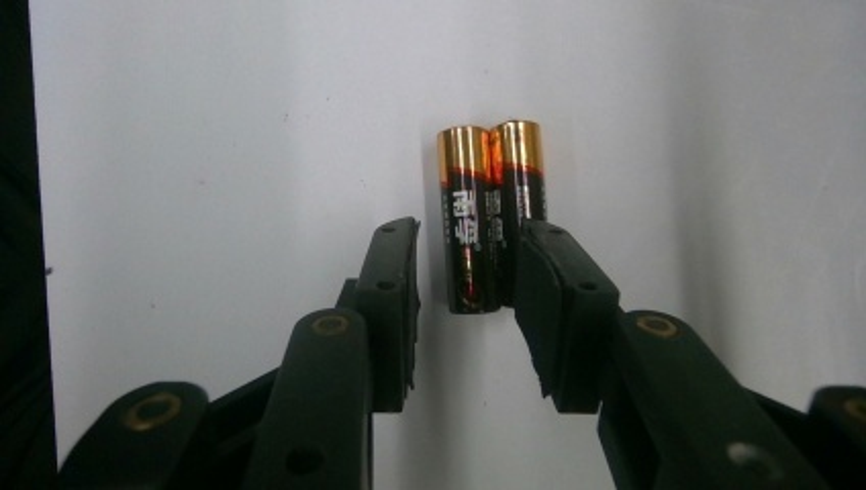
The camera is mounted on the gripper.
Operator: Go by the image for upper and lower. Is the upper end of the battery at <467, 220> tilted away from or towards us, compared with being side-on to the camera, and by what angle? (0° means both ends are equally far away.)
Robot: away by 6°
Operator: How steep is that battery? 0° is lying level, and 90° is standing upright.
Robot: 1°
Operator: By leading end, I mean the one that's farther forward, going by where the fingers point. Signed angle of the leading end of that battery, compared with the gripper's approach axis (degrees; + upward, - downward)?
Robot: 69
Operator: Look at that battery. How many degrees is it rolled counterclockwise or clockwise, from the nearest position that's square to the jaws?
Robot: CCW by 4°
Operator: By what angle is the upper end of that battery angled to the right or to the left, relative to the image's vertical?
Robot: left by 4°
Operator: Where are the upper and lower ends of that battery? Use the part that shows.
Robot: <460, 126> and <473, 312>
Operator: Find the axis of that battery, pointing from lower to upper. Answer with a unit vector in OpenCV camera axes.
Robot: [-0.06, -1.00, 0.05]
